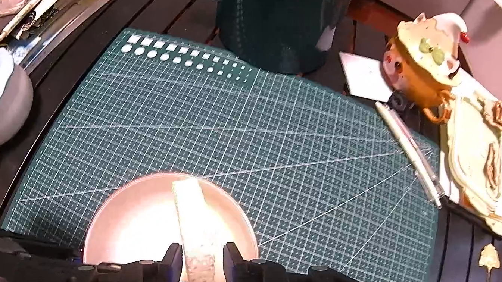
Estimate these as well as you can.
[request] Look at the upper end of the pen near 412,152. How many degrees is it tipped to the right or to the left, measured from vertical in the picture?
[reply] 31° left
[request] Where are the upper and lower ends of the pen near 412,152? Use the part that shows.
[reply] 378,100 and 441,207
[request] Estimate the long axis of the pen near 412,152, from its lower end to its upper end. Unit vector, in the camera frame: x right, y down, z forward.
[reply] x=-0.51, y=-0.80, z=0.31
